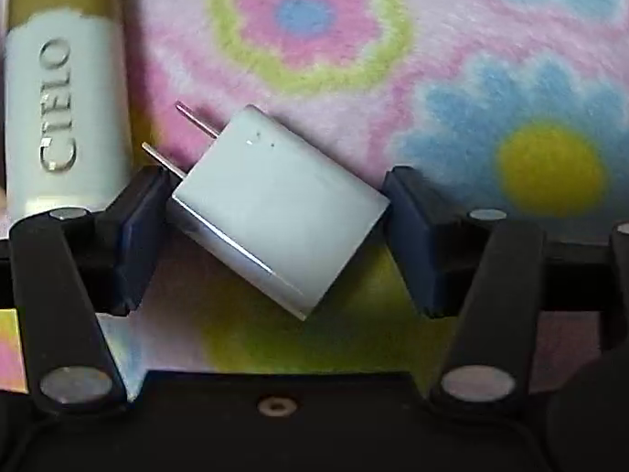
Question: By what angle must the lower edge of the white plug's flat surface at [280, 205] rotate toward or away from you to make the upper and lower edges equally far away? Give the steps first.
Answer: Normal (right, down, forward): [0.02, -0.12, -0.99]
Result: Turn it 10 degrees away from me.

